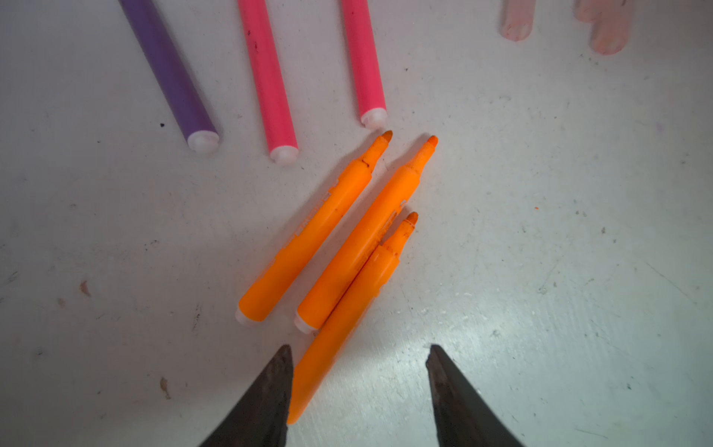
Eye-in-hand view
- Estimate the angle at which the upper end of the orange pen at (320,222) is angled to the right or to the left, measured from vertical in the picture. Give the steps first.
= Ends: upper (390,130); lower (243,324)
Result: 37° to the right
